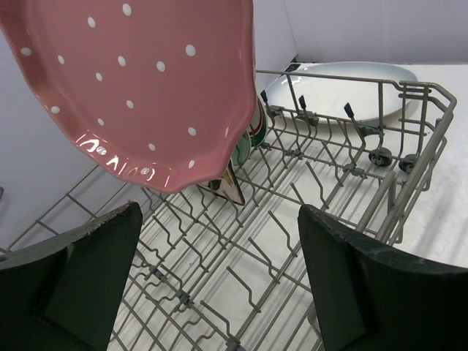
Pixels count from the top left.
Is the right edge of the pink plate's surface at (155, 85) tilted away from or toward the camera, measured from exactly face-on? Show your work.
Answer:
Normal (right, down, forward): (-0.42, 0.50, -0.76)
Result: toward
